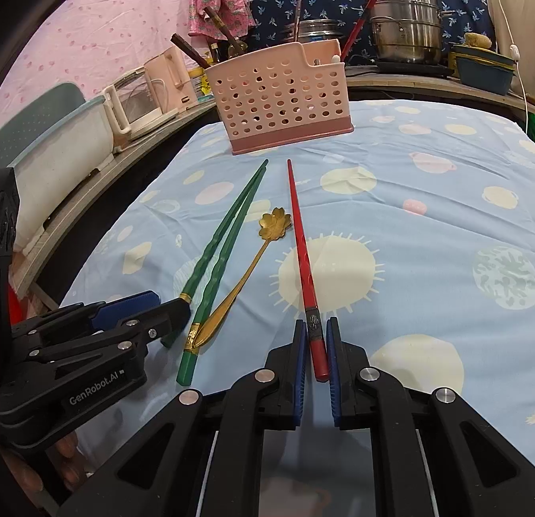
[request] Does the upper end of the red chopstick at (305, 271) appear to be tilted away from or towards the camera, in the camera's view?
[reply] away
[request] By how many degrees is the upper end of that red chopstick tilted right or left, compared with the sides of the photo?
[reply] 9 degrees left
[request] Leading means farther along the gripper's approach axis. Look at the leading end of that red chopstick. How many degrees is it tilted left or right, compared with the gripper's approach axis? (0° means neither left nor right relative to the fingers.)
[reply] 10 degrees left
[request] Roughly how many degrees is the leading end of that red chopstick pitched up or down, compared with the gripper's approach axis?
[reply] 33 degrees up
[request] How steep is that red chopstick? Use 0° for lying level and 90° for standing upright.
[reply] 1 degree
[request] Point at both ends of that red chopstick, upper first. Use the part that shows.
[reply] (288, 159) and (324, 382)
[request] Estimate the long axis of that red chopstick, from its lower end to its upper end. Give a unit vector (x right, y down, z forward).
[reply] (-0.01, -0.70, 0.71)
